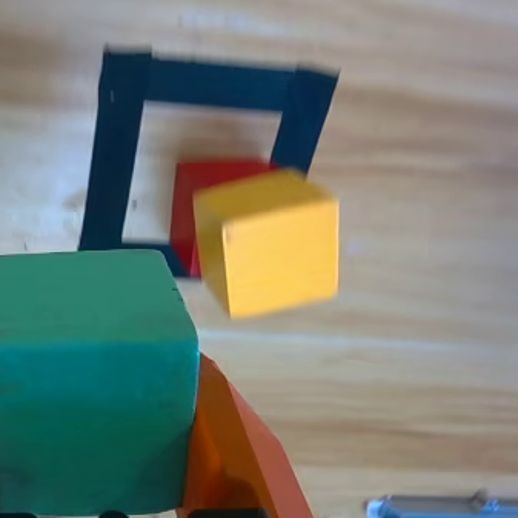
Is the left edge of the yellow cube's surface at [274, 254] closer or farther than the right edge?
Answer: closer
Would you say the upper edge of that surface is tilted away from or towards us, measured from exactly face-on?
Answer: towards
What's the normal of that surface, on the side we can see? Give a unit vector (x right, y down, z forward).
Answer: [0.32, 0.41, -0.86]
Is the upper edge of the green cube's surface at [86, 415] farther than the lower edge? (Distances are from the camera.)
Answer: no
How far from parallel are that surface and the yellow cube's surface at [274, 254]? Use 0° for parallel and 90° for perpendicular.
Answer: 2°
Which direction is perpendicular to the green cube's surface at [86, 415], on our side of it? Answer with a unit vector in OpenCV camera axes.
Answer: [0.31, 0.38, -0.88]
